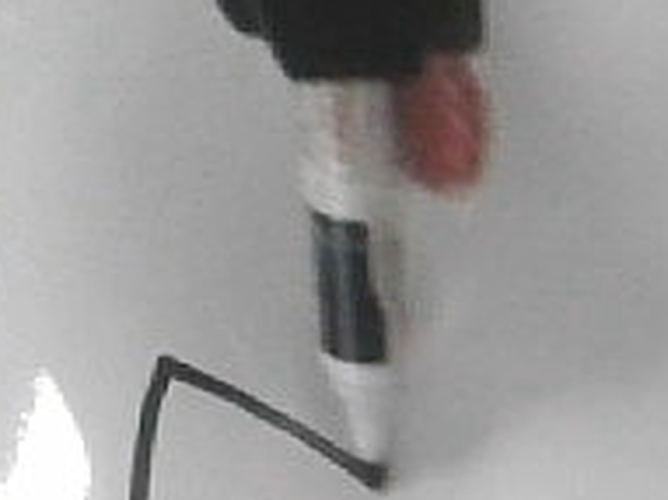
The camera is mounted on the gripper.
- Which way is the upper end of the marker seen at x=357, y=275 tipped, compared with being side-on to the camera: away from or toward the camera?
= Toward the camera
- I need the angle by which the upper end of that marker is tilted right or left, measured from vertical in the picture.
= 3° left
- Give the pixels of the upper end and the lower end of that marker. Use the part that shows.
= x=345, y=79 and x=368, y=463
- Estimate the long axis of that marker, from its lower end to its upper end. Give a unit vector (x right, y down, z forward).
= (-0.01, -0.81, -0.59)
